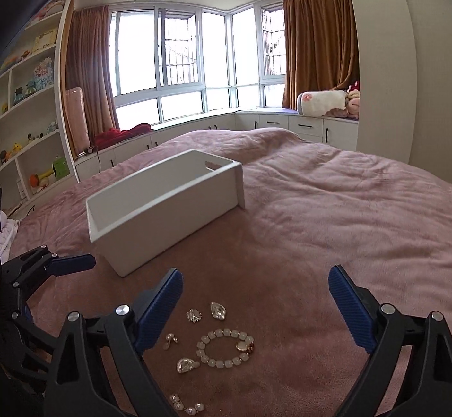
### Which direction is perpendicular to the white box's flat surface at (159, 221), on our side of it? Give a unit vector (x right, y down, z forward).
x=0.65, y=0.46, z=-0.60

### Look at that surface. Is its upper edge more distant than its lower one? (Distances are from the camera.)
no

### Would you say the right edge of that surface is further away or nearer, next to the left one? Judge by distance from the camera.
further away

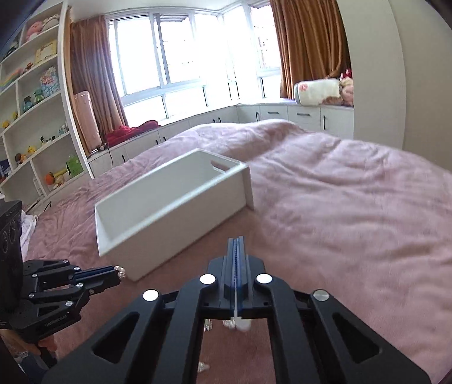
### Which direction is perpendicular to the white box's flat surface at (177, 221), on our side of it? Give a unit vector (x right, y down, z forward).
x=0.64, y=0.44, z=-0.63

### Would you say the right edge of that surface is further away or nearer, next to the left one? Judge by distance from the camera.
further away

